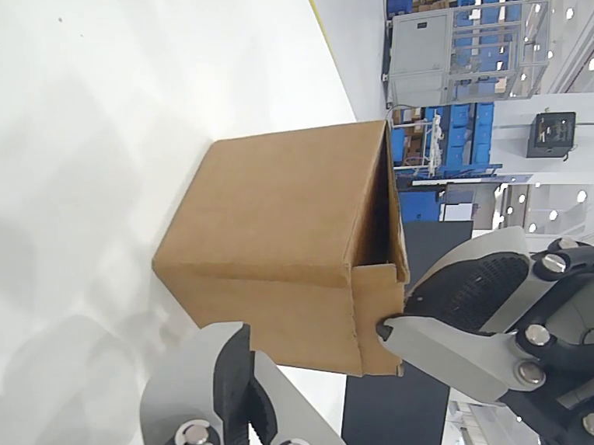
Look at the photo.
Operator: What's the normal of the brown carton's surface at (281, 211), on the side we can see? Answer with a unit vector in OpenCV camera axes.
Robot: (-0.12, -0.72, -0.68)
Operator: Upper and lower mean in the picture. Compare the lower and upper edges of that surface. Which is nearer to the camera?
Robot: The lower edge
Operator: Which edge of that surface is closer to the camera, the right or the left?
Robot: The right edge
